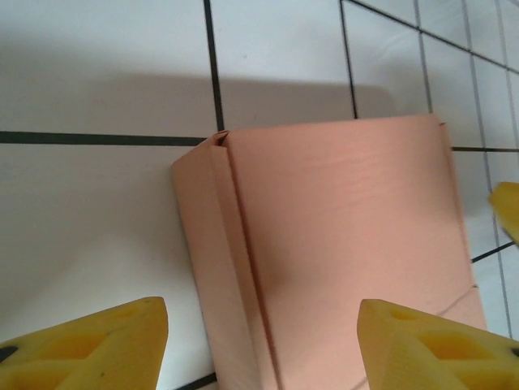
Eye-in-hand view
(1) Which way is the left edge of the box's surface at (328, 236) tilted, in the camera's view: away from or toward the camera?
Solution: toward
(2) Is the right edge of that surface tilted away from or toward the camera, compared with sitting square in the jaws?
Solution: away
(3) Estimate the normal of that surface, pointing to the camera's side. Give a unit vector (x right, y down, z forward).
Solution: (0.56, -0.11, -0.82)
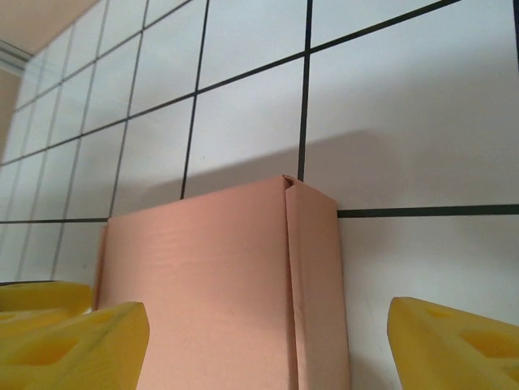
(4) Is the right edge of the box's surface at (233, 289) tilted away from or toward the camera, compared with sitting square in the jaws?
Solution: toward
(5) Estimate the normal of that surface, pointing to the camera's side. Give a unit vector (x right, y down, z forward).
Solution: (-0.61, -0.20, -0.77)
